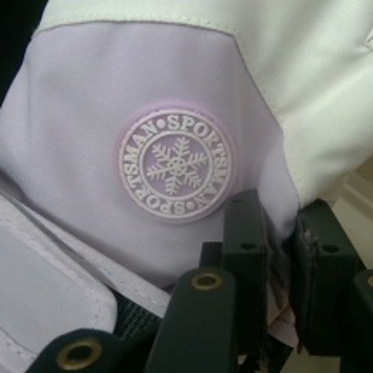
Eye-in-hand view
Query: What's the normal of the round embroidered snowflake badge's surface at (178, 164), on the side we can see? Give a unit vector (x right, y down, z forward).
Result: [-0.03, 0.30, -0.95]
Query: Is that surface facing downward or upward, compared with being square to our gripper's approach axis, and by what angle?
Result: 4 degrees down
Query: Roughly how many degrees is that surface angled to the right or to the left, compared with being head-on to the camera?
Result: 3 degrees left
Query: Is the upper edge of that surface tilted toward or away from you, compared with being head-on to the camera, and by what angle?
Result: 14 degrees toward
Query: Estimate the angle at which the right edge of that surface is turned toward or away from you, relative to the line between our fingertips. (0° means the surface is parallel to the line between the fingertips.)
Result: 5 degrees away
